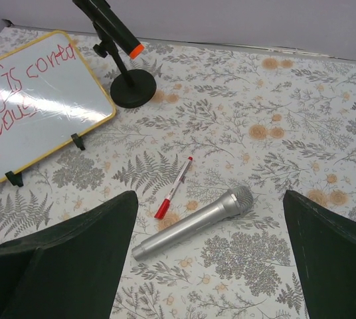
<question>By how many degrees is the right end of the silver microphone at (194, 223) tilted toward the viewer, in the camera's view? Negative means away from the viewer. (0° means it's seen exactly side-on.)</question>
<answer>8</answer>
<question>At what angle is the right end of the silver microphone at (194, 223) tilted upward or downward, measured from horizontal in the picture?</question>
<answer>up by 27°</answer>
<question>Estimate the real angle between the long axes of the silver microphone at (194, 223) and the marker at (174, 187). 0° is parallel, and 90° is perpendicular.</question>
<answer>41°</answer>
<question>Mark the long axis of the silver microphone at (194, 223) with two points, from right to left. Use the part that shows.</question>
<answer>(251, 193) and (132, 255)</answer>
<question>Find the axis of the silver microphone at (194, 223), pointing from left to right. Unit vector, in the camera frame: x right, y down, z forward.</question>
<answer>[0.89, -0.46, -0.07]</answer>
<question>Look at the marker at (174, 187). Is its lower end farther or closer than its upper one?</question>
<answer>closer</answer>
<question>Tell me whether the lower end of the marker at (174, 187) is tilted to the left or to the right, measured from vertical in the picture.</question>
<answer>left</answer>
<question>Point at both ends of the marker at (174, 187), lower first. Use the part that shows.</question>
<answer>(157, 219) and (191, 157)</answer>
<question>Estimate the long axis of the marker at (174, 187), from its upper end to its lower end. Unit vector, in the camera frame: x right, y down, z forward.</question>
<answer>[-0.46, 0.82, -0.35]</answer>
